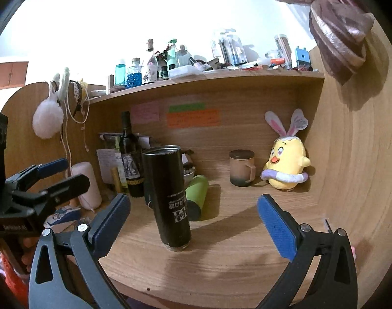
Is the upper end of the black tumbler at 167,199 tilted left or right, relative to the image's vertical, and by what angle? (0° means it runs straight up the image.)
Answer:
11° left
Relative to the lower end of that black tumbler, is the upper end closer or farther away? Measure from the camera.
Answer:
closer
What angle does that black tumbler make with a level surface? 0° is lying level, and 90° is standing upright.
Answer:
88°
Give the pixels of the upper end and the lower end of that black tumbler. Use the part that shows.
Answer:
158,146 and 179,250
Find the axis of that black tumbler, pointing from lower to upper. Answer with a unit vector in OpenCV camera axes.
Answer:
x=-0.10, y=-0.97, z=-0.23
